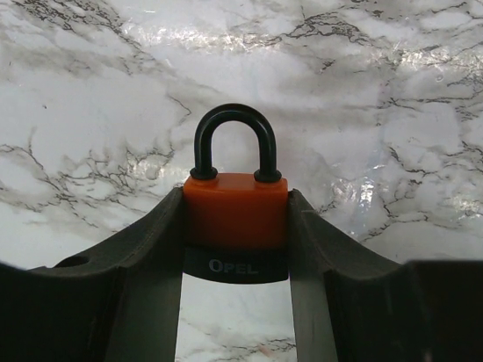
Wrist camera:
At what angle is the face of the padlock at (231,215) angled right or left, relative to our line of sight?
Left by 8°.
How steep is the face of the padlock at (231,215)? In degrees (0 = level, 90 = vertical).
5°.
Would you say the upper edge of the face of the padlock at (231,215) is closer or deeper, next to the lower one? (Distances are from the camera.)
Closer.
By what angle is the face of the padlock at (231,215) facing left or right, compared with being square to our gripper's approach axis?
Left by 5°.
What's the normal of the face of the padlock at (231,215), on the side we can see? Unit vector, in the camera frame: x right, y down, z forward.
x=-0.10, y=0.23, z=-0.97
